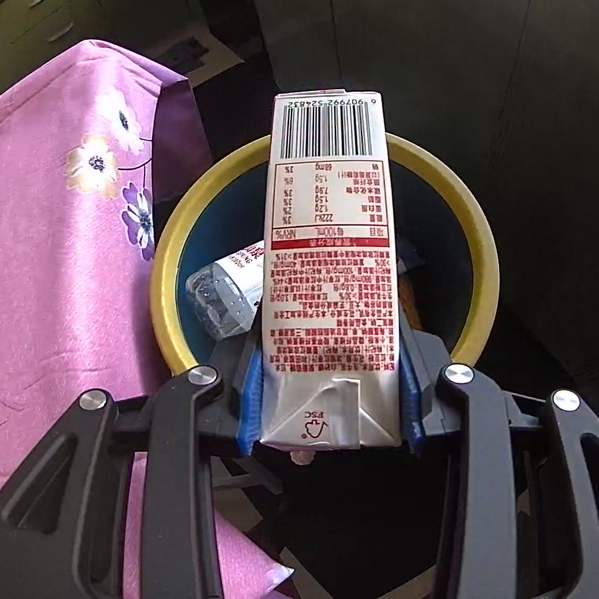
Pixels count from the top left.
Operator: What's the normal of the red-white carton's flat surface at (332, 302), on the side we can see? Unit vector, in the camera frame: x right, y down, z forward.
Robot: x=-0.12, y=-0.14, z=-0.98
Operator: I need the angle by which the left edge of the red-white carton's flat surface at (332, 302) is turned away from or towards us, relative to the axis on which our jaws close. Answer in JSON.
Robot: {"direction": "away", "degrees": 4}
